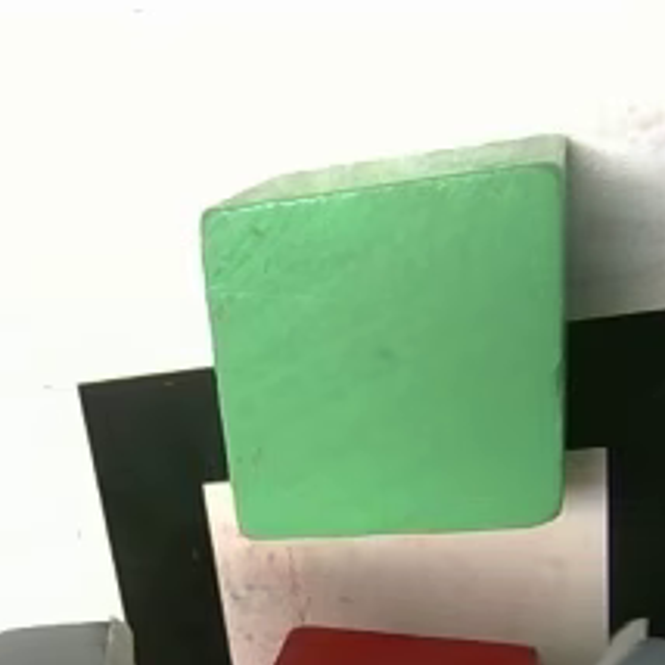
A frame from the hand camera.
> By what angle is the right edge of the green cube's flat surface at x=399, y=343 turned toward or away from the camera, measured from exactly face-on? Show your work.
Normal (right, down, forward): x=-0.16, y=0.18, z=-0.97
Result: Toward by 7 degrees.
